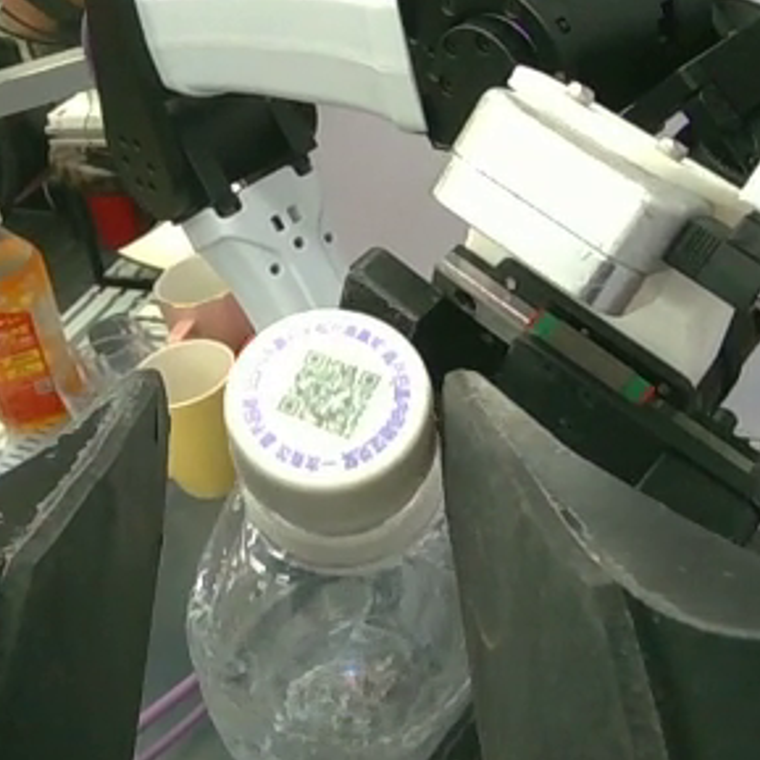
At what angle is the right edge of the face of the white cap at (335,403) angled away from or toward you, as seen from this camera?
6° toward
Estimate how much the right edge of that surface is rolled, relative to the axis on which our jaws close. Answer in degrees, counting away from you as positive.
-6
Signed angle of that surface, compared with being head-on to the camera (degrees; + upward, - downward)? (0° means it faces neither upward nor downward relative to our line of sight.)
25
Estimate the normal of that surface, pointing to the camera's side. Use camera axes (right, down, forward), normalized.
[-0.06, -0.45, -0.89]
